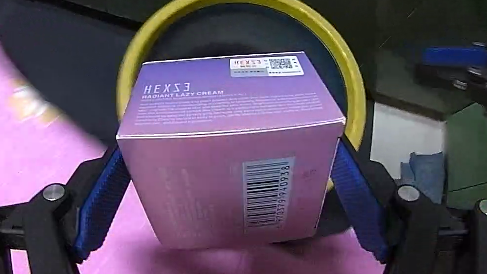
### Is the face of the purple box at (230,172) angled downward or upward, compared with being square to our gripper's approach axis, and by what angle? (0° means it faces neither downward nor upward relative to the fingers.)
Downward by 11°

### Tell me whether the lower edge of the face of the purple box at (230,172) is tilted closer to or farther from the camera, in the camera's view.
Farther from the camera

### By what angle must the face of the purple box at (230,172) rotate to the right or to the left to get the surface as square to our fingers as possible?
Turn it to the left by 3°

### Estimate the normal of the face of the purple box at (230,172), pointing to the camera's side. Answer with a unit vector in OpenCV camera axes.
(0.09, 0.66, -0.75)

